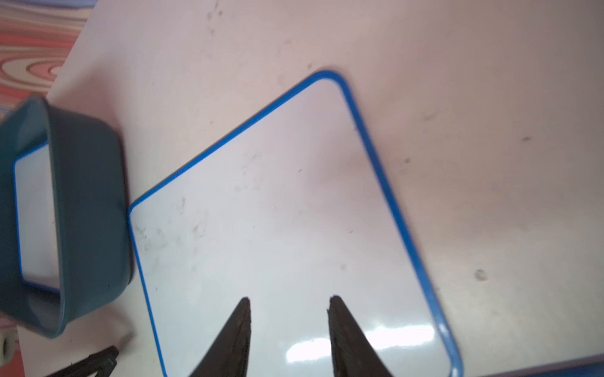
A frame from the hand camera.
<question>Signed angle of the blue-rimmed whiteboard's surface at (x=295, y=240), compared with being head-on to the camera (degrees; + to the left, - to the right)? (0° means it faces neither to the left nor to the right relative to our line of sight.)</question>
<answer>25</answer>
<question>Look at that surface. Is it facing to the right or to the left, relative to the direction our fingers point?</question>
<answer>To the left.</answer>
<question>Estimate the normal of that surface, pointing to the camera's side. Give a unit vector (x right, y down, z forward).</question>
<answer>[-0.38, 0.02, -0.92]</answer>
